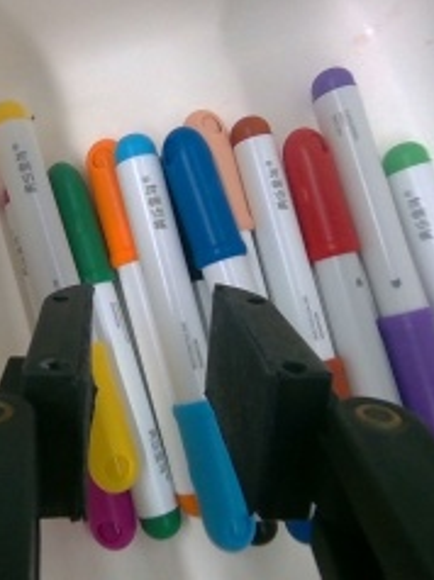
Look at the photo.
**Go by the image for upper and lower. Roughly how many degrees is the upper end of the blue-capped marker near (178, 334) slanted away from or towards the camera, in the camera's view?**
3° away

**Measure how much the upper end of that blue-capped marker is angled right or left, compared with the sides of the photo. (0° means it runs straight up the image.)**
13° left

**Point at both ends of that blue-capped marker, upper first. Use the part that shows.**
(131, 134) and (228, 552)

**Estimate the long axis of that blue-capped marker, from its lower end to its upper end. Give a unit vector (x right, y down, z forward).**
x=-0.23, y=-0.97, z=0.10

